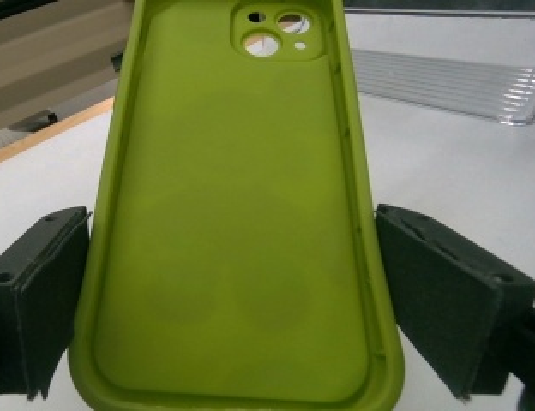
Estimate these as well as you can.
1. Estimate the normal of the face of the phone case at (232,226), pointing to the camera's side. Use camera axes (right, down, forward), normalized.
x=0.15, y=-0.44, z=-0.88
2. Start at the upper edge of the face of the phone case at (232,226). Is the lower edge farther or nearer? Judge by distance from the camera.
nearer
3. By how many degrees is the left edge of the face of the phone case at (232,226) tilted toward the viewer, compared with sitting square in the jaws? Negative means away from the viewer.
-2
